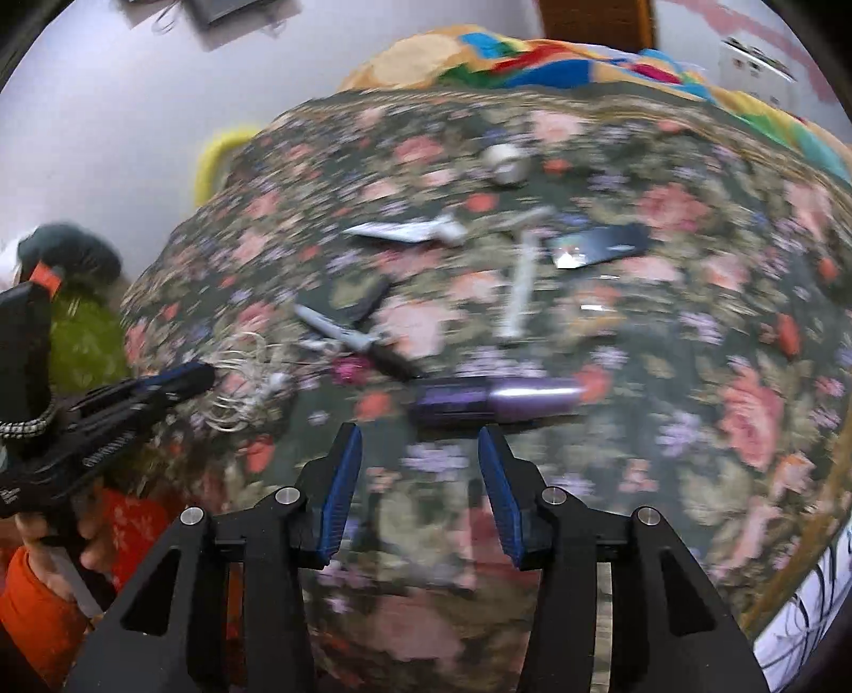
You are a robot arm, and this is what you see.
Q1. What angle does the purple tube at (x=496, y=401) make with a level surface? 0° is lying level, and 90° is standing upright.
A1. 7 deg

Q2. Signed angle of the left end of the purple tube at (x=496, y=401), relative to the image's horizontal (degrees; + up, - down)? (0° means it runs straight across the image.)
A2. -4

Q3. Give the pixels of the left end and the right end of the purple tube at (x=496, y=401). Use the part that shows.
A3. (x=409, y=406) and (x=583, y=394)

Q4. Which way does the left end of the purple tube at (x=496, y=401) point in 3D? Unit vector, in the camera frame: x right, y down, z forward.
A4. x=-0.99, y=0.07, z=0.14

